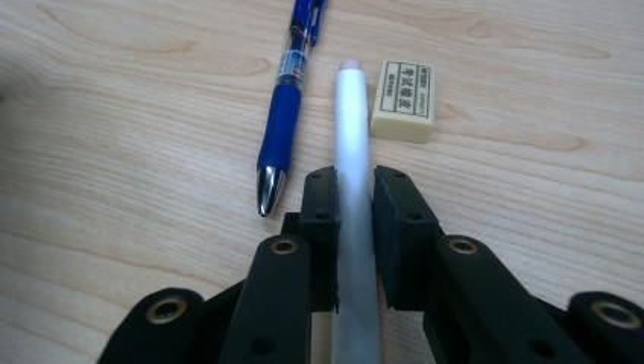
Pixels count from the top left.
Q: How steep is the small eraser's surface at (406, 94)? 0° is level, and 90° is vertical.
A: 1 deg
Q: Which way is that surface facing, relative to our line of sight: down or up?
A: Up
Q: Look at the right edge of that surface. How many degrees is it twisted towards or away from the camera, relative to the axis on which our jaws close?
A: 1 deg towards the camera
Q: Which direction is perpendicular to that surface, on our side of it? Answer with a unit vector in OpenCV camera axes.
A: (-0.01, -0.48, -0.88)
